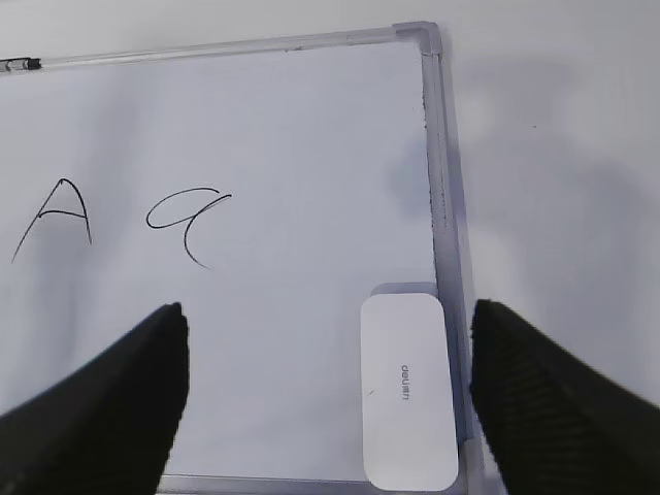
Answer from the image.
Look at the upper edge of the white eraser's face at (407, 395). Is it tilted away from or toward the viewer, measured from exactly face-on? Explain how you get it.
Normal (right, down, forward): (-0.12, -0.47, -0.88)
Result: away from the viewer
